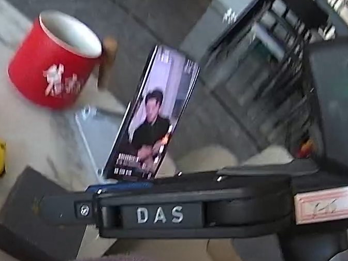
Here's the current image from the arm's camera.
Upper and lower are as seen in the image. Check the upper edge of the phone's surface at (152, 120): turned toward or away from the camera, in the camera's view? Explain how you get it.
Normal (right, down, forward): x=0.62, y=0.42, z=-0.67
Result: Toward

